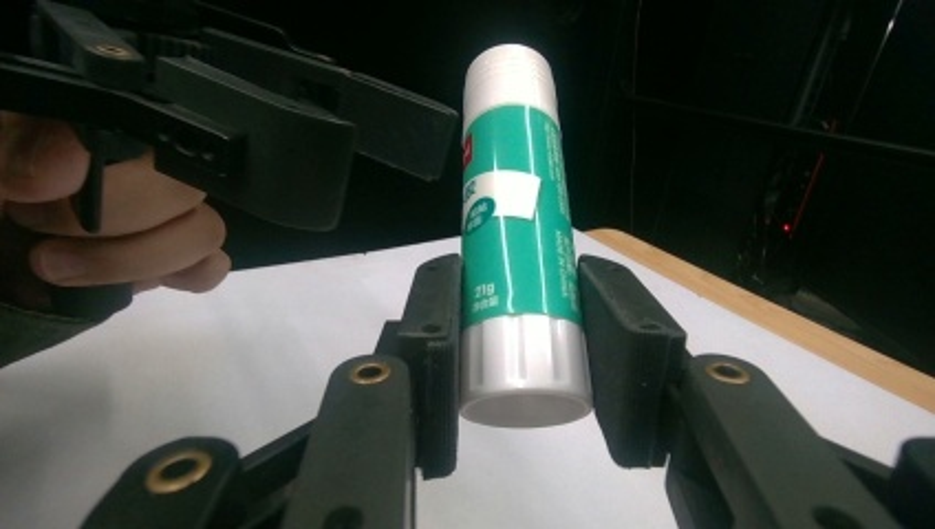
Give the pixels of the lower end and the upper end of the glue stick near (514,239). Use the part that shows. (521,426) and (507,44)
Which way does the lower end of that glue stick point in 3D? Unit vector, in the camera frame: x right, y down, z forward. (-0.02, 0.85, -0.53)
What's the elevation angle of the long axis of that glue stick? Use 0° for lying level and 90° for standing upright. 32°
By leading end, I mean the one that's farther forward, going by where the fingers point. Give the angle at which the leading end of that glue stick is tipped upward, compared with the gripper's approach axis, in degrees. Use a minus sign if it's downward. 40
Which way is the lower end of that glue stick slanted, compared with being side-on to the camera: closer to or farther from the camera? closer to the camera
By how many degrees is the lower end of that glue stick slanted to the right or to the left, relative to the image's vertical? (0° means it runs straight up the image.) 2° to the right
